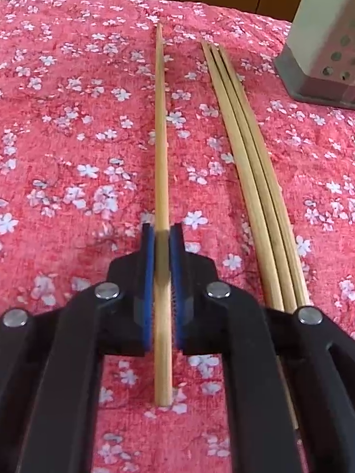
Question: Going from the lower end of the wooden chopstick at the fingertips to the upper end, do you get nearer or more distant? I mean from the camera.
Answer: more distant

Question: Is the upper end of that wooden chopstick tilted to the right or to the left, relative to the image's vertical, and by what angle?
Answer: left by 1 deg

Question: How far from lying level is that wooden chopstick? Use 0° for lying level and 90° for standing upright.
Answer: 1 deg

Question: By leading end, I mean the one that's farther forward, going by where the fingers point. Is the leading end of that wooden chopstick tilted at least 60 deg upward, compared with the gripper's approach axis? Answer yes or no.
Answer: no

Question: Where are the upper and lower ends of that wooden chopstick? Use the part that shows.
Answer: (159, 22) and (164, 407)

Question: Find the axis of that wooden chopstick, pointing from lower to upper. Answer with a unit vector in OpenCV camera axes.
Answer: [-0.04, -0.92, 0.39]

